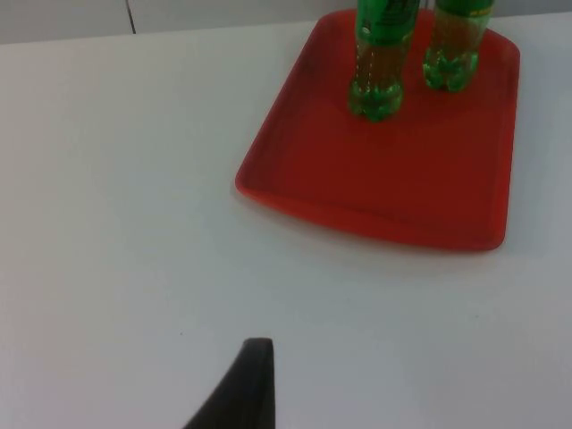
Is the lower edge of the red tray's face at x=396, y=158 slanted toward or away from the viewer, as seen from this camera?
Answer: toward the viewer
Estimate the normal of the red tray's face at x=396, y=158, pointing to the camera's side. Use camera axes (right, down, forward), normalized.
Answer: (0.00, -0.65, -0.76)
